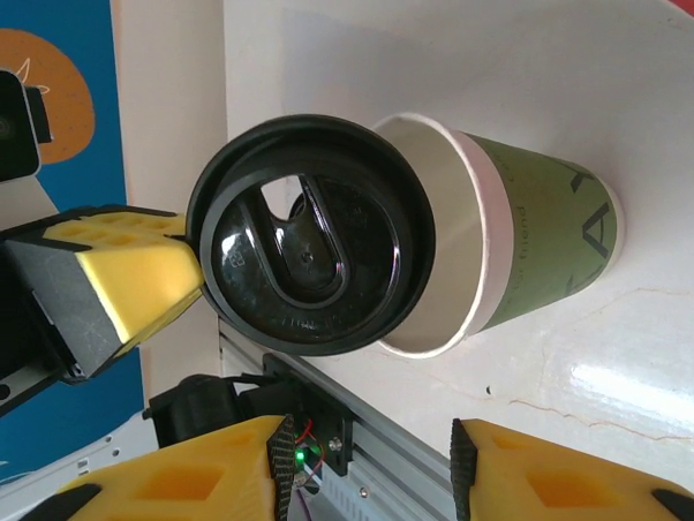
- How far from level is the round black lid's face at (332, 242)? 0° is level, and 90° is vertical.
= 51°
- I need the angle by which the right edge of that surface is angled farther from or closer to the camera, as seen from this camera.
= 9° closer
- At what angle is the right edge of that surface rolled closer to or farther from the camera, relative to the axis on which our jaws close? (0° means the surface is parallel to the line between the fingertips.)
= 4° closer
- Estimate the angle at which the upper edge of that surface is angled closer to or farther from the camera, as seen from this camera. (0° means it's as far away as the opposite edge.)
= 10° closer
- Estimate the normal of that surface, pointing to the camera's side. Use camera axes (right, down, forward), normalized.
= x=-0.12, y=0.22, z=-0.97
